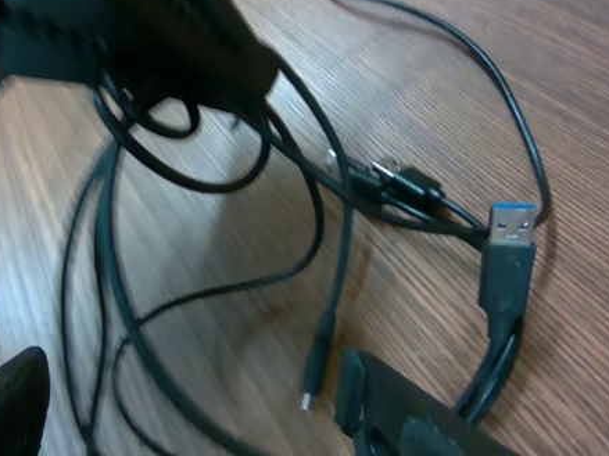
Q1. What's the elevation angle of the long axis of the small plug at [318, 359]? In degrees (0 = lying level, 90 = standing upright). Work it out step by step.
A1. Ends: upper [331, 312]; lower [304, 410]
Axis, lower to upper (right, down, forward): (0.27, -0.92, 0.28)
Up: (-0.16, -0.38, -0.91)
Result: 3 deg

